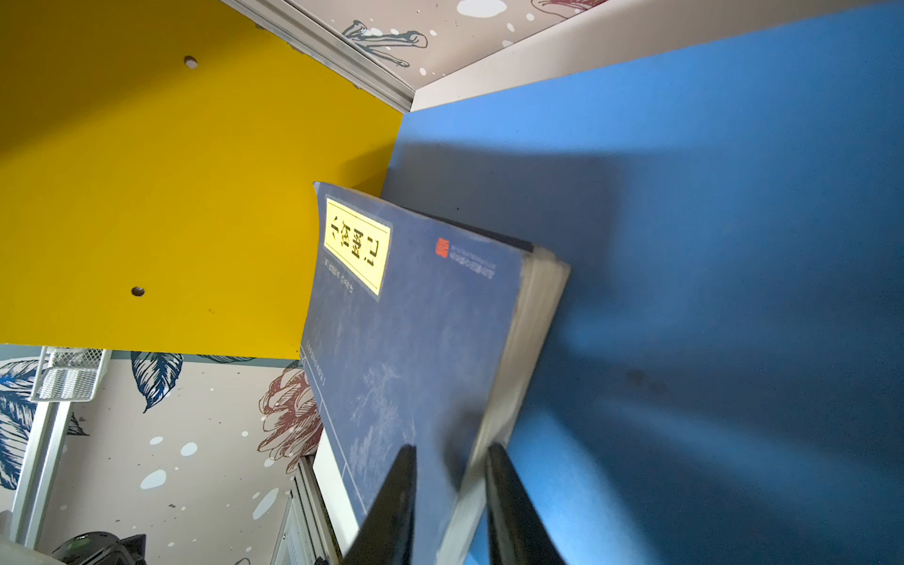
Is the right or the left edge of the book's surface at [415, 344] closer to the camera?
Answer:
Right
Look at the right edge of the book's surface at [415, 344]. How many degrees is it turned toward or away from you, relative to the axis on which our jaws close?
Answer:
52° toward
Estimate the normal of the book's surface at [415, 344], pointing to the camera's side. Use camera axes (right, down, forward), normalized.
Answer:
(-0.77, -0.11, -0.62)
